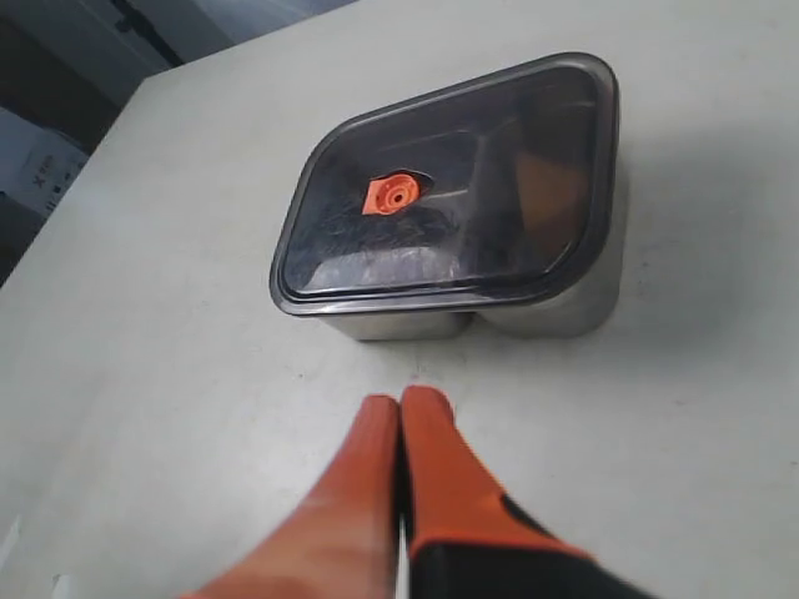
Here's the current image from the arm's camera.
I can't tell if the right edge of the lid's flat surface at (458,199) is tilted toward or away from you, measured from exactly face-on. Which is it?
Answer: Toward.
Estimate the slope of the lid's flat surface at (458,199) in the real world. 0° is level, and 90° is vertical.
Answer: 1°.
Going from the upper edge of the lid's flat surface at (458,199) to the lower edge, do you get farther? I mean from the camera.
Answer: No.
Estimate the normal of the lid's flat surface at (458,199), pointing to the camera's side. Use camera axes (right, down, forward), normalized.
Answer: (-0.53, -0.49, -0.69)
